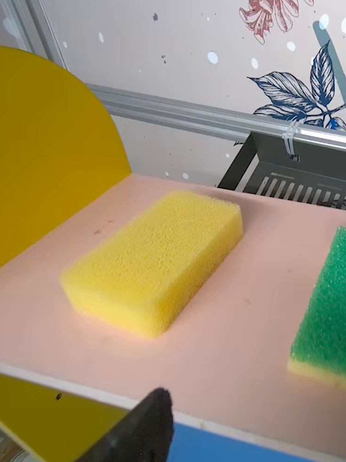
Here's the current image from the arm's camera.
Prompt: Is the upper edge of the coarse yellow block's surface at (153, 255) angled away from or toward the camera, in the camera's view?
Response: away

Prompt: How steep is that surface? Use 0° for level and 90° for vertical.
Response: 0°

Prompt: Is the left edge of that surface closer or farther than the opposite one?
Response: farther

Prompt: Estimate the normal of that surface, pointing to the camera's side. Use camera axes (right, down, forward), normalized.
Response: x=-0.20, y=-0.78, z=-0.58

